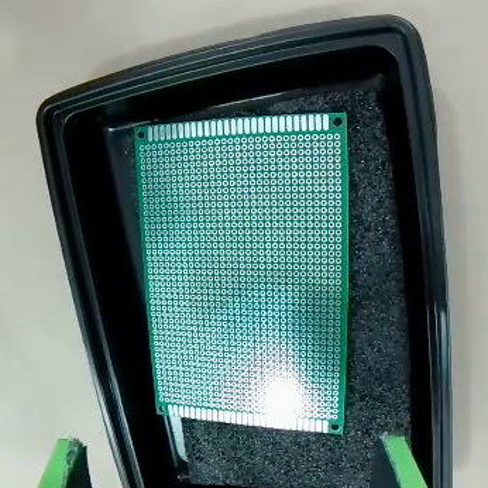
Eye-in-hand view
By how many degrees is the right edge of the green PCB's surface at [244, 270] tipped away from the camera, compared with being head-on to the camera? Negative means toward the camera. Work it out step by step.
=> Normal (right, down, forward): [-0.27, 0.15, -0.95]
Result: -16
